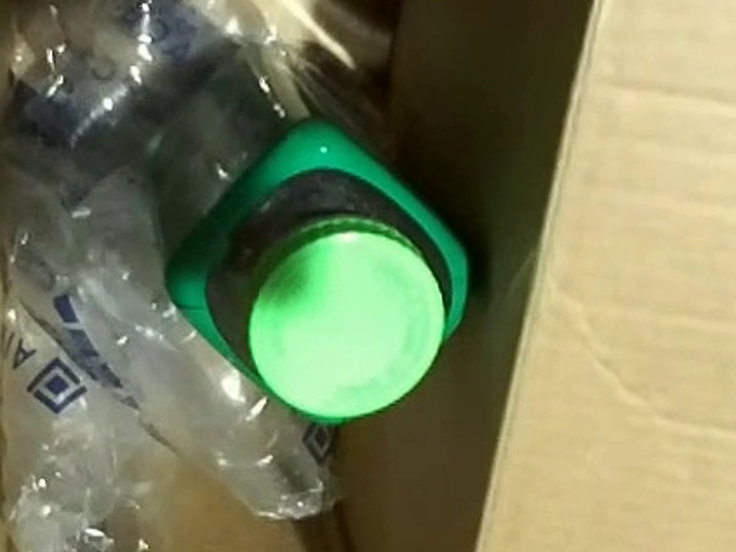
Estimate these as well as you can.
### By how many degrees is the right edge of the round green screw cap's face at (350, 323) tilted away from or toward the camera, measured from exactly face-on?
away by 10°

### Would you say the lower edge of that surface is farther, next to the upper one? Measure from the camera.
yep

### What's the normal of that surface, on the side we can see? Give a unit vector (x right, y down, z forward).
x=0.17, y=0.34, z=-0.93

